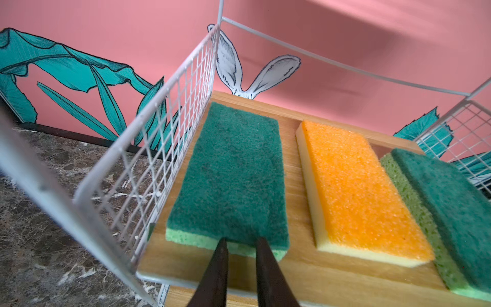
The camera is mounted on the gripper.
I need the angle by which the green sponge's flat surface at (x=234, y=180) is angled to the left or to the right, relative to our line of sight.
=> 10° right.
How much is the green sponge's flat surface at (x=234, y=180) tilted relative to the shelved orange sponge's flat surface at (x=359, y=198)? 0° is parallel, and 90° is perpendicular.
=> 1°.
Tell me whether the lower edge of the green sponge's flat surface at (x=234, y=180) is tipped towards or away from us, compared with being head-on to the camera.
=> Towards.
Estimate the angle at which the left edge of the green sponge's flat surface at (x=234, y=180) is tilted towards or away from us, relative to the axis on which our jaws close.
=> 9° towards.
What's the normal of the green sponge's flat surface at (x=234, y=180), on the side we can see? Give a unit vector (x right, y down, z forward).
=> x=0.19, y=-0.66, z=-0.72
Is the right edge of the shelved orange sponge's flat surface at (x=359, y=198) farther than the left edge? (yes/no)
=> Yes.
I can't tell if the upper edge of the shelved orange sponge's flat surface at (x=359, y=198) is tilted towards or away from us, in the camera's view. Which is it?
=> Away.
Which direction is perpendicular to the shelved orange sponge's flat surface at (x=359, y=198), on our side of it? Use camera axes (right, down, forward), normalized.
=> x=0.20, y=-0.65, z=-0.73
